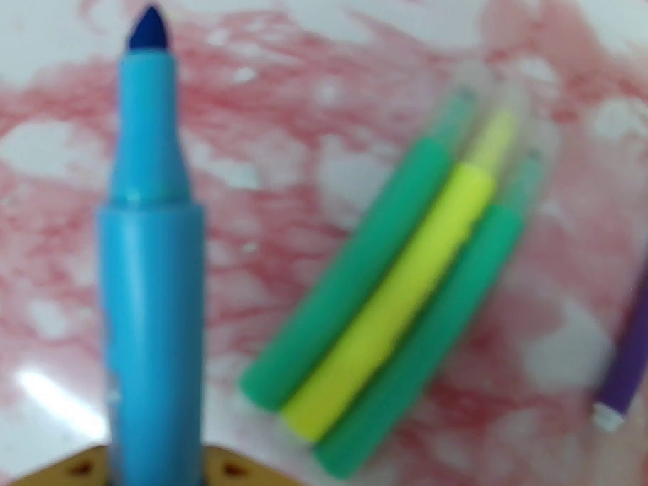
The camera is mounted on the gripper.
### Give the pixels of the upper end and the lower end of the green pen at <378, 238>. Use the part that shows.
<479, 66> and <252, 401>

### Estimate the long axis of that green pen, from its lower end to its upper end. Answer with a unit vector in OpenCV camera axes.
[0.59, -0.79, 0.18]

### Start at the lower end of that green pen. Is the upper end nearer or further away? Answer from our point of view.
Further away

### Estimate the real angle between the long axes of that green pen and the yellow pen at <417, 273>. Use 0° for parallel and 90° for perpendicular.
2°

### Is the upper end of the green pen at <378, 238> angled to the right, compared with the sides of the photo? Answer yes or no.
Yes

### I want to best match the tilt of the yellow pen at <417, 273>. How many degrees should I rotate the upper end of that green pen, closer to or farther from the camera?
Turn it 2° closer to the camera

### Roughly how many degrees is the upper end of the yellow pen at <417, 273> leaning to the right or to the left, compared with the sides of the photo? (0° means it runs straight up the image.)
34° to the right

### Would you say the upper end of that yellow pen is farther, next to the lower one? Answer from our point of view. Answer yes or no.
Yes

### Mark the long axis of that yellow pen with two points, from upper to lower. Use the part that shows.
<513, 103> and <293, 431>

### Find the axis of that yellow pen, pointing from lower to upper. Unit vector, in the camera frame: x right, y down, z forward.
[0.60, -0.79, 0.15]

